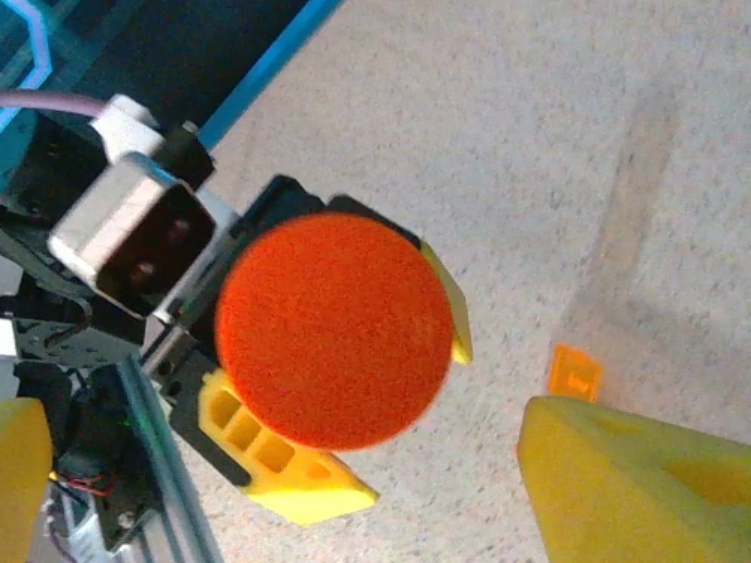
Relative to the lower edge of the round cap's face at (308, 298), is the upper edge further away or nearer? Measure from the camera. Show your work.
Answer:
Normal (right, down, forward): x=0.04, y=-0.23, z=-0.97
Result: Further away.
